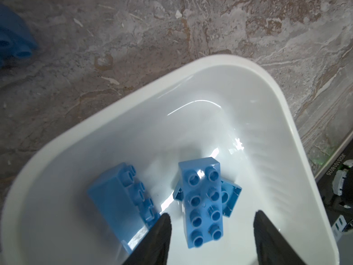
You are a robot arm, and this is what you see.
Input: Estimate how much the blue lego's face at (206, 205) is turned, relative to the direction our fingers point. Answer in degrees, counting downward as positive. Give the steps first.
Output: Normal (right, down, forward): (0.07, 0.10, -0.99)
Fingers: (0.19, -0.44, 0.88)
Result: -20
